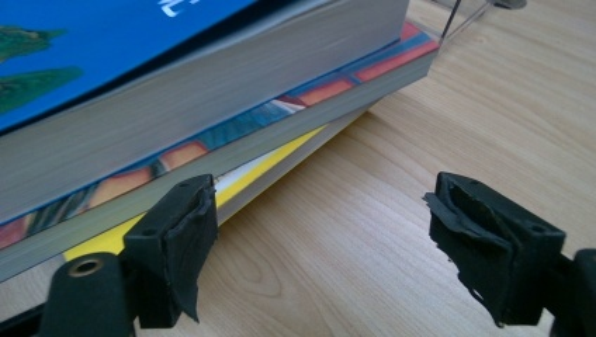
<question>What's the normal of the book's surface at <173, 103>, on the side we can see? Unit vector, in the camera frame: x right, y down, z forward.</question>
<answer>x=0.56, y=0.62, z=-0.55</answer>
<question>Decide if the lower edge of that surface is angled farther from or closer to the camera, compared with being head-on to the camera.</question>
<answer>farther</answer>
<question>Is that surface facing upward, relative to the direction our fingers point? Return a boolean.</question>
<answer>false</answer>
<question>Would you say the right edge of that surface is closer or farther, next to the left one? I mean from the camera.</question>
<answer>farther</answer>
